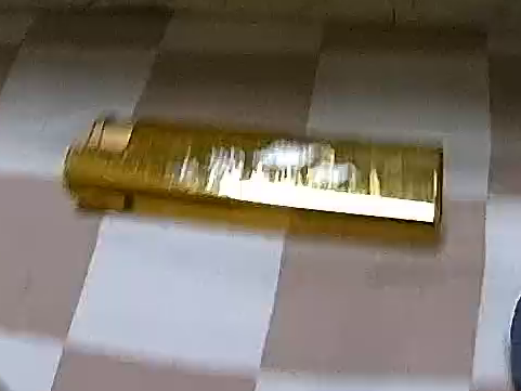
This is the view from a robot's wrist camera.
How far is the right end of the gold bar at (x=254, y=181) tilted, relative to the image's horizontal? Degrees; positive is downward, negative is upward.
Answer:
7
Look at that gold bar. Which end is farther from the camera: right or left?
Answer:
Left
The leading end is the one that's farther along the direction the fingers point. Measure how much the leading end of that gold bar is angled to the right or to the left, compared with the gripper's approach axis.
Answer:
Left by 74°
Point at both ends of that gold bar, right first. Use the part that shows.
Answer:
(x=442, y=202) and (x=65, y=155)
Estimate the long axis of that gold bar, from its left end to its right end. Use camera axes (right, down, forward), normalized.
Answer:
x=0.97, y=0.12, z=-0.21
